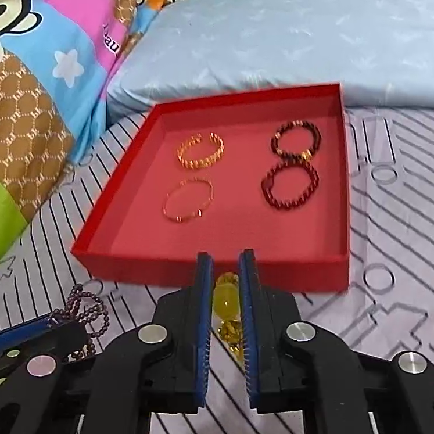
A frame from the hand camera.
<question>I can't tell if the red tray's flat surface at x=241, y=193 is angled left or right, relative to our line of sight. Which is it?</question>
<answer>left</answer>
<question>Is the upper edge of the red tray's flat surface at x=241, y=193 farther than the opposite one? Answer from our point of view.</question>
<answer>yes</answer>
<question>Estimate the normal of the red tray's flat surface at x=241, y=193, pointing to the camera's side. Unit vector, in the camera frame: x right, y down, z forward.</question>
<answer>[-0.28, -0.63, -0.73]</answer>
